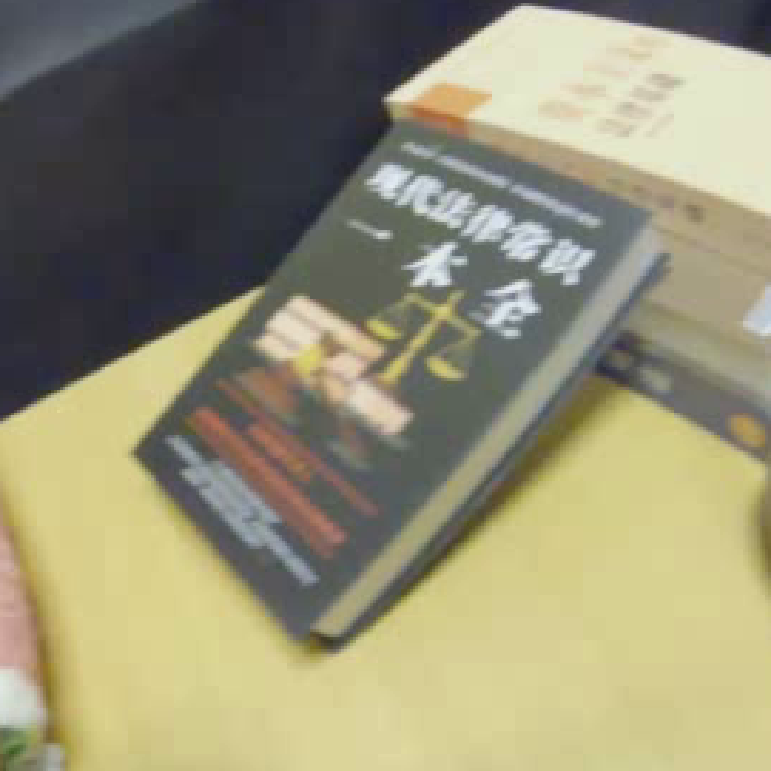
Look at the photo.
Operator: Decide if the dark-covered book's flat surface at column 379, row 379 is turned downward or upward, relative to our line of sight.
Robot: Upward
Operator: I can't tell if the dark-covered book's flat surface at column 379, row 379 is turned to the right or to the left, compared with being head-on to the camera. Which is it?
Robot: To the left
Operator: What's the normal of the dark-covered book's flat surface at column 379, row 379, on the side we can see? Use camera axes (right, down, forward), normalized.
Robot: (-0.41, -0.41, -0.81)
